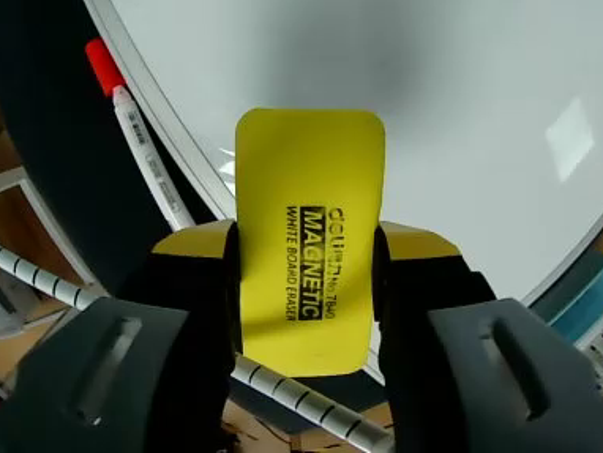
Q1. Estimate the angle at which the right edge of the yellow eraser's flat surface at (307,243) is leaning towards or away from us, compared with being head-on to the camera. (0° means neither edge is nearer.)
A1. away by 1°

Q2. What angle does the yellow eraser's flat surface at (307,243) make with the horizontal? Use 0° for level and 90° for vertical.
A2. 8°

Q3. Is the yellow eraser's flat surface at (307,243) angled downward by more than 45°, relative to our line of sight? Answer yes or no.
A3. no

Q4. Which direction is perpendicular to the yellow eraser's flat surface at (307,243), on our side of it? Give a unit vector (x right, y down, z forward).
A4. [-0.01, 0.30, -0.95]

